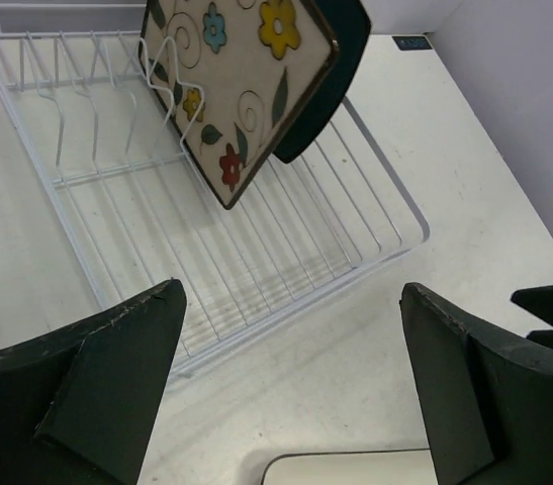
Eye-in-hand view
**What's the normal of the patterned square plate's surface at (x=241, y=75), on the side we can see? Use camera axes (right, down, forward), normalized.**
[-0.76, 0.29, -0.57]

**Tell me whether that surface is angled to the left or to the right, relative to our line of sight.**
Left.

